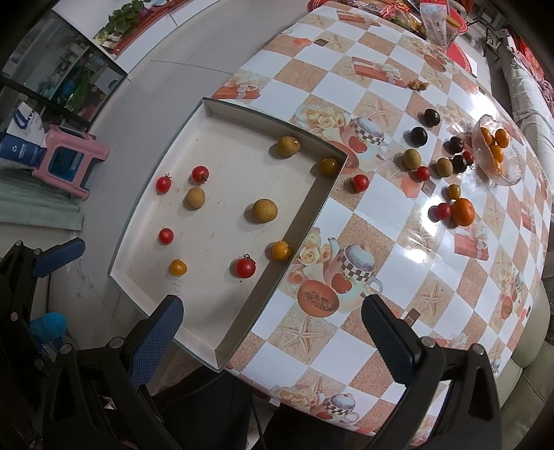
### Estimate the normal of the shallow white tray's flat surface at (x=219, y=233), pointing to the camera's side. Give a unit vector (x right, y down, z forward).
(-0.09, -0.13, -0.99)

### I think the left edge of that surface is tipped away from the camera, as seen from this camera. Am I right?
Yep.

